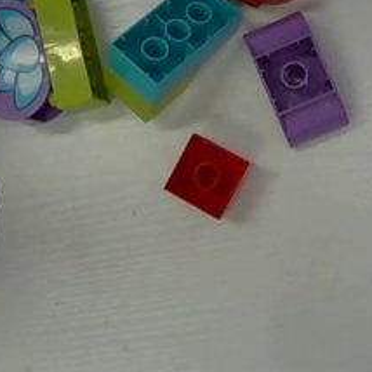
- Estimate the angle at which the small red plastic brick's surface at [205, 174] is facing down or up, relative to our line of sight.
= 0 degrees
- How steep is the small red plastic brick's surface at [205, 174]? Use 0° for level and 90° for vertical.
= 0 degrees
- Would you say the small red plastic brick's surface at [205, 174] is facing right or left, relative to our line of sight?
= left
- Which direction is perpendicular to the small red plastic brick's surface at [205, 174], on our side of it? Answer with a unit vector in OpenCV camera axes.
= (-0.18, 0.01, -0.98)
